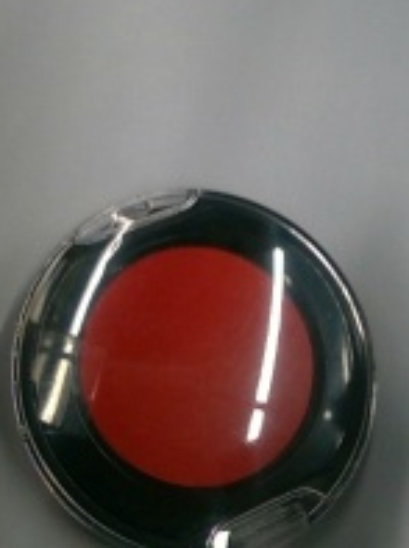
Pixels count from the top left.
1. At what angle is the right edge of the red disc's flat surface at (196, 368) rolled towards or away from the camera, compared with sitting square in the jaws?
3 deg away
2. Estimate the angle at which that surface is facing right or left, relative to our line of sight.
7 deg right
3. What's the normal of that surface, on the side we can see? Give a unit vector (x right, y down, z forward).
(0.13, -0.24, -0.96)
